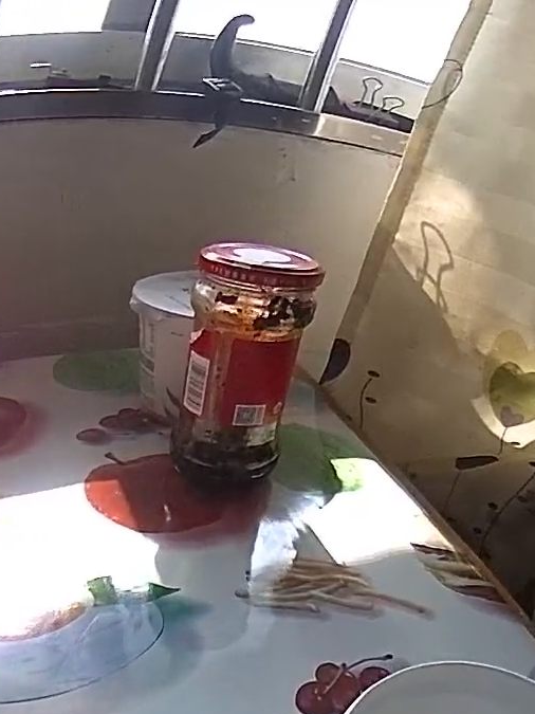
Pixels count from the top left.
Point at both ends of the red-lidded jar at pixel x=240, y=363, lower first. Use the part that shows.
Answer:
x=220, y=484 and x=264, y=244
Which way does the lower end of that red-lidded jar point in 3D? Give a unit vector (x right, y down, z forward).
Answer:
(-0.17, 0.93, 0.34)
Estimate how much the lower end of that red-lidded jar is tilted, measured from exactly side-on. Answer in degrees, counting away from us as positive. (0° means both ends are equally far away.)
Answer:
21
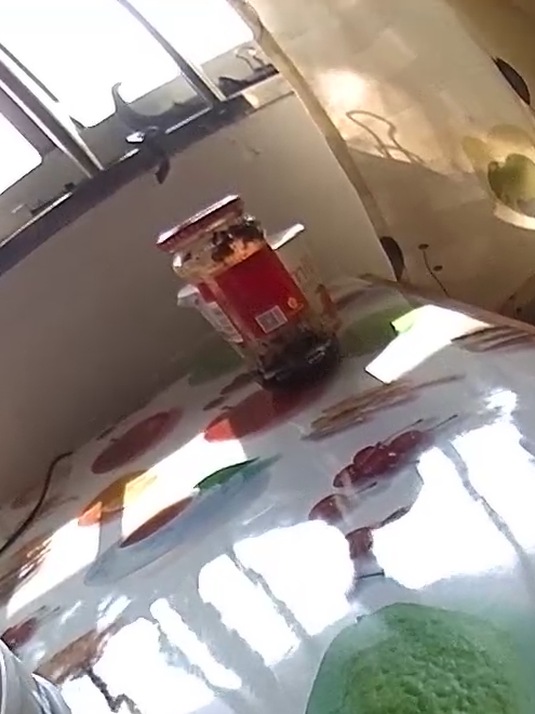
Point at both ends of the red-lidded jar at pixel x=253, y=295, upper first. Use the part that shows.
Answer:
x=189, y=216 and x=313, y=377
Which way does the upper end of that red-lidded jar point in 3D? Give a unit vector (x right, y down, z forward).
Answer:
(-0.55, -0.79, -0.25)
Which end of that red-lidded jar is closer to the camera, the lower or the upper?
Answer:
Upper.
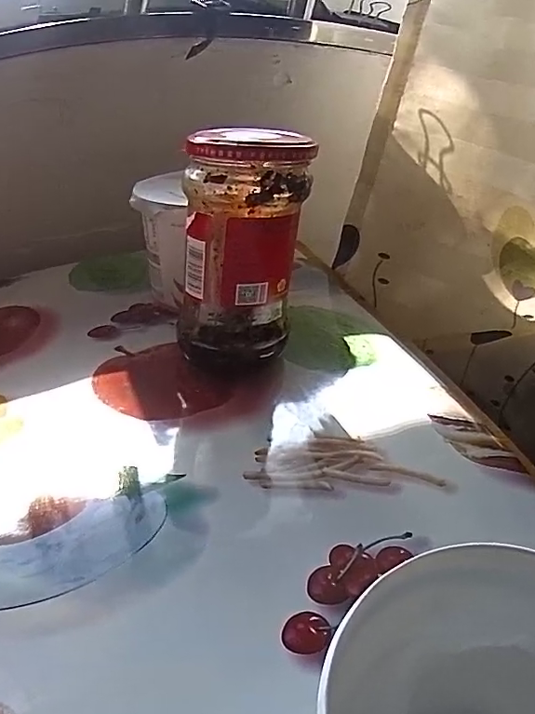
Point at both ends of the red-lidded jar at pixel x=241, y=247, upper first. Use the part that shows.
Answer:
x=256, y=127 and x=231, y=370
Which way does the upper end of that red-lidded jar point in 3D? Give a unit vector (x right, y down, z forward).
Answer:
(0.08, -0.87, -0.50)
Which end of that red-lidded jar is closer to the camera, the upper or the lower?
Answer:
Upper.
